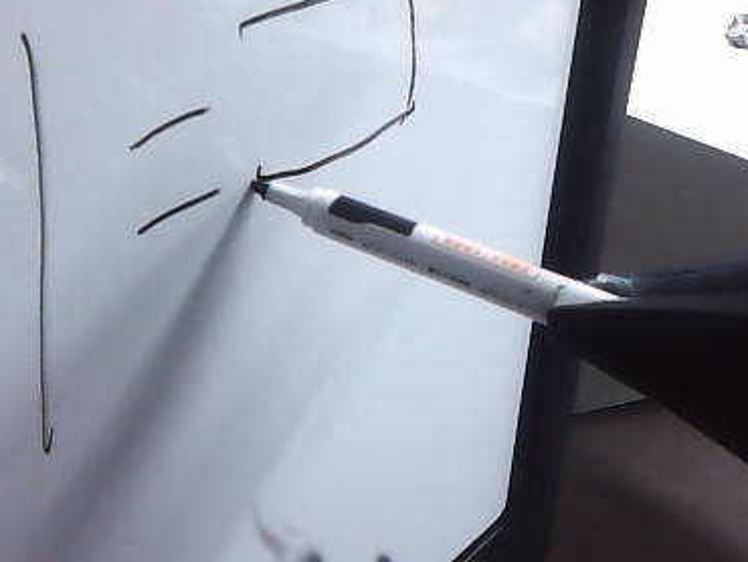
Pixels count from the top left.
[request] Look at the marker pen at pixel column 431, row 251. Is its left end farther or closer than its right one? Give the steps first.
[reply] Ends: left column 252, row 181; right column 610, row 322
Axis, right to left (right, down, forward): (-0.86, -0.36, 0.37)
Result: farther
